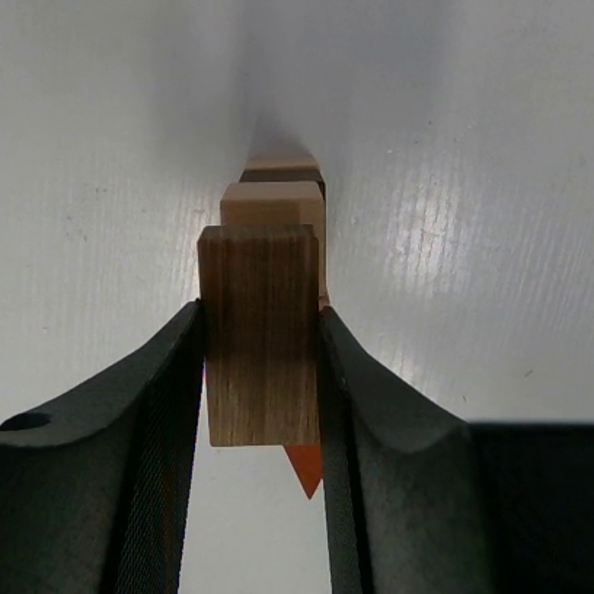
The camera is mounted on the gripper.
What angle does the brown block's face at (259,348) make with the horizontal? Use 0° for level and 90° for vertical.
2 deg
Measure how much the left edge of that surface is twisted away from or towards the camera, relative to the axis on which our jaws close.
2 deg towards
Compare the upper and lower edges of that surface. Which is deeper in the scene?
Lower
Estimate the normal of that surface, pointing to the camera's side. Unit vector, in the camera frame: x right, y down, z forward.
[0.04, 0.33, -0.94]
